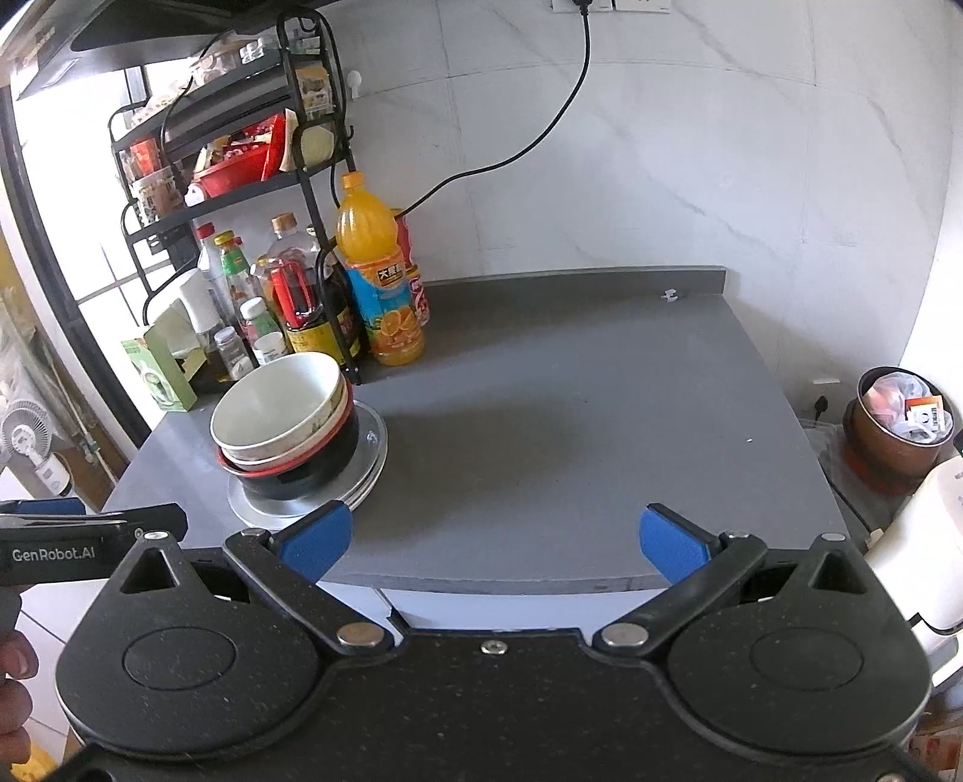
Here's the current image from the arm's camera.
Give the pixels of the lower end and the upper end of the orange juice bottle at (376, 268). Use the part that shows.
(401, 365) and (355, 171)
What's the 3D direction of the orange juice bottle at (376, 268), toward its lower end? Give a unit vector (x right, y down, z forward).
(0.15, 0.84, 0.53)
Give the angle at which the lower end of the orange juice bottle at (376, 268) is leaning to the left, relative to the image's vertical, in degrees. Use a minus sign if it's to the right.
-13
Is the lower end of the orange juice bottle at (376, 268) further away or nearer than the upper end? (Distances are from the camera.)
Further away.
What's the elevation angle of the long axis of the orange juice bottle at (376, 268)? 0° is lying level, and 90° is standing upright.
84 degrees.
